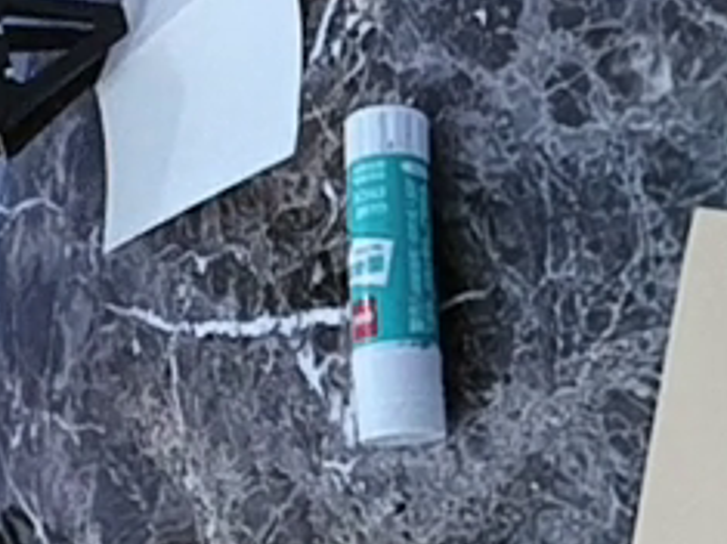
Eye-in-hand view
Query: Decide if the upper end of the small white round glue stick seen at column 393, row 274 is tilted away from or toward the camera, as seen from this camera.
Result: away
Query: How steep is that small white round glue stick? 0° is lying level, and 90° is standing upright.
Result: 1°
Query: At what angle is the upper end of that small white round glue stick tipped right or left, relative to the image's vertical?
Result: left by 3°
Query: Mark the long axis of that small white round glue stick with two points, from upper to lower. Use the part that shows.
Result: column 386, row 106 and column 405, row 443
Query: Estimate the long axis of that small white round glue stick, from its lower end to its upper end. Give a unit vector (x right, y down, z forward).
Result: x=-0.05, y=-0.96, z=0.27
